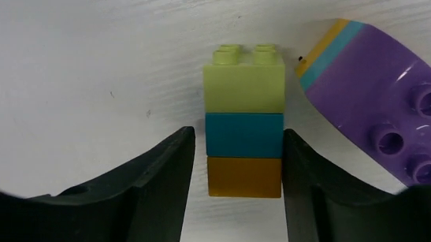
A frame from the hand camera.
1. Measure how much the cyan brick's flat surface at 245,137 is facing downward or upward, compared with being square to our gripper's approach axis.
34 deg upward
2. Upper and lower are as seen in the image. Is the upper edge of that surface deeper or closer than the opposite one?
closer
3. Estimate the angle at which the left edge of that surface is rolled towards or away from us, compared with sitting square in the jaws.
3 deg away from us
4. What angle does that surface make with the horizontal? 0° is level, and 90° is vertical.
1 deg
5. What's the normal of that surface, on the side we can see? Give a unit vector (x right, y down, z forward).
[-0.15, 0.35, -0.93]
